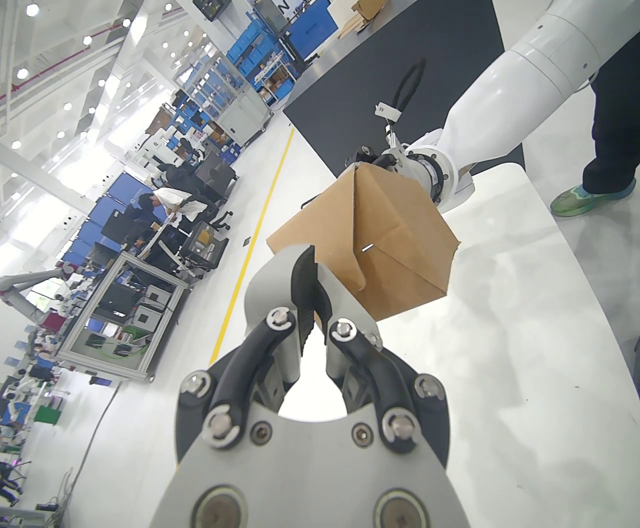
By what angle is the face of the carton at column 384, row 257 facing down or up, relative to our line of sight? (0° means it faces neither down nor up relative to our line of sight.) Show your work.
Normal (right, down, forward): [-0.38, 0.26, -0.89]
Result: 14° down
